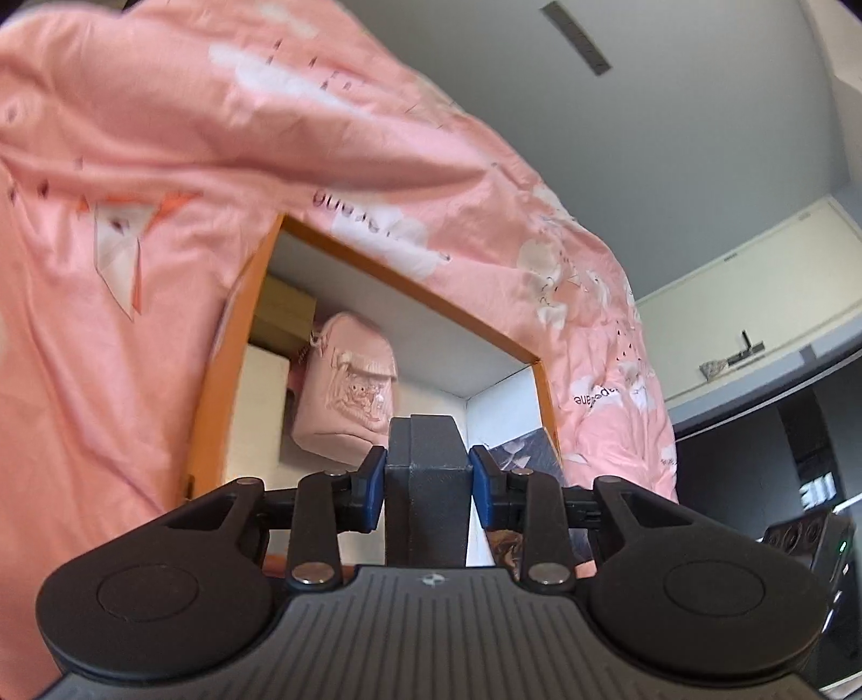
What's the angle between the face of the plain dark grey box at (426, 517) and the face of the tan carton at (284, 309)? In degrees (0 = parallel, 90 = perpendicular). 56°
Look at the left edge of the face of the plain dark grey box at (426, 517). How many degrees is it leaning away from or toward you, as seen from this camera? 0°
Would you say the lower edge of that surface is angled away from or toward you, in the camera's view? Away
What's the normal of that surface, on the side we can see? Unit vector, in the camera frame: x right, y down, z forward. [0.01, 0.14, -0.99]
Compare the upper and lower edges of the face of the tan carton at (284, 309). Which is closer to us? Lower
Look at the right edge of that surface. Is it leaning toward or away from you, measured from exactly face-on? Away
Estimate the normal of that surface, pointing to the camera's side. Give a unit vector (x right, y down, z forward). [0.70, -0.37, -0.61]
